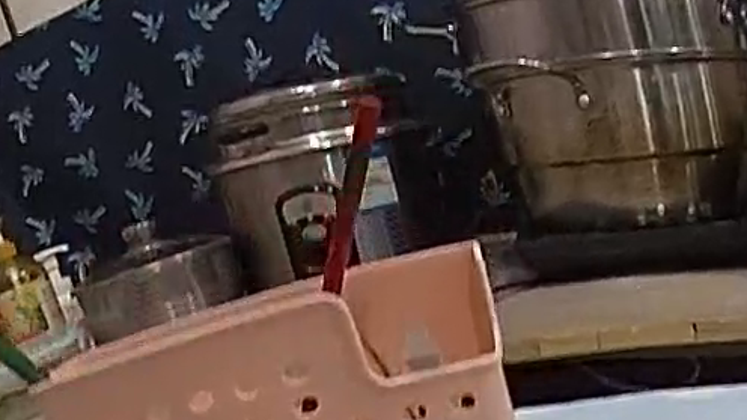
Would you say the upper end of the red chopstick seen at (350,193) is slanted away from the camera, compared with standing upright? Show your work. Ends: upper (371,95); lower (331,293)
Axis, lower to upper (right, down, forward): (0.19, -0.96, -0.19)
Up: (-0.26, -0.96, -0.05)
Result: No.
